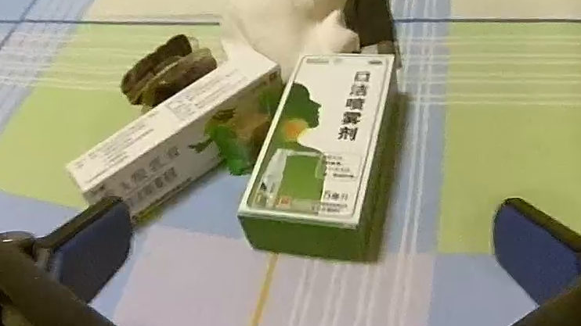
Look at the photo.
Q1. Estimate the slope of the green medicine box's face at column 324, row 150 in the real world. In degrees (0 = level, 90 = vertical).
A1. 2°

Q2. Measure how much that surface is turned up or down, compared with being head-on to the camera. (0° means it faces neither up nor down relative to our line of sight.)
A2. 42° up

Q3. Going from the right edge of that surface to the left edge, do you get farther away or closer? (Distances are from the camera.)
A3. farther away

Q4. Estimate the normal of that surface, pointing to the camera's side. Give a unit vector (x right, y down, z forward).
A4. (-0.18, -0.64, -0.75)

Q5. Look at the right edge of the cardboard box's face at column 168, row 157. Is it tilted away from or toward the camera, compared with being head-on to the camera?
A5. away from the camera

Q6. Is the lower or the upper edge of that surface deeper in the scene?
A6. the lower edge

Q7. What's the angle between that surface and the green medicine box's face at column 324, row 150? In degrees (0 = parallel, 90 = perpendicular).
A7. 88°

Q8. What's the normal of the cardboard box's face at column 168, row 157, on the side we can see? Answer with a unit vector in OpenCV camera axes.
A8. (0.62, 0.49, -0.62)

